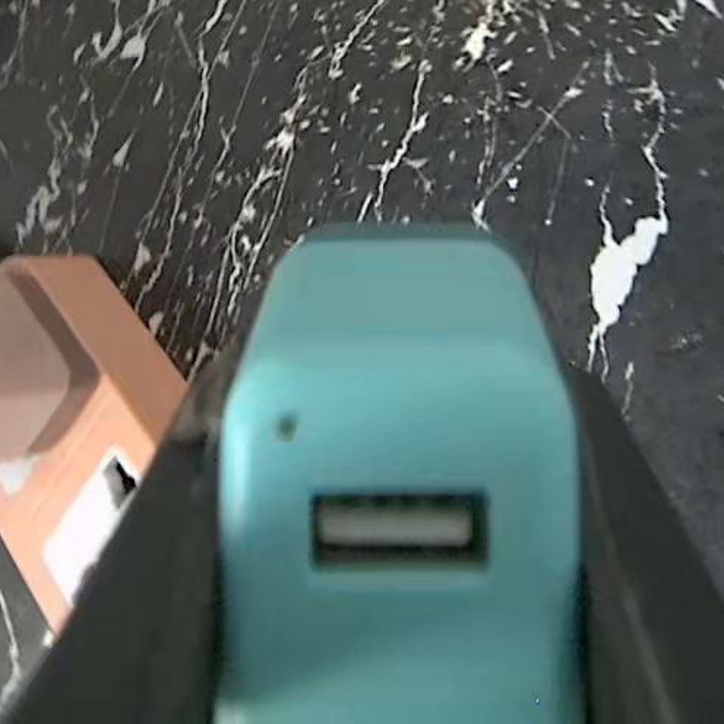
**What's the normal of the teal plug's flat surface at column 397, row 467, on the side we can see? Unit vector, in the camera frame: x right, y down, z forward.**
[-0.04, 0.35, -0.94]

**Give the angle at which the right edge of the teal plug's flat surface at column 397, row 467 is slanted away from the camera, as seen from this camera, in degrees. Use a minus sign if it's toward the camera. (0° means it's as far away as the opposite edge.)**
0

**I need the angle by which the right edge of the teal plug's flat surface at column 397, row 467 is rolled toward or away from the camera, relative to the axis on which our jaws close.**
1° away

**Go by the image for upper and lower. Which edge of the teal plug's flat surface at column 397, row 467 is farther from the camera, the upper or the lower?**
Lower

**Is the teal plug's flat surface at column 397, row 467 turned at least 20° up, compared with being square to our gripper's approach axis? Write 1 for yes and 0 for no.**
1

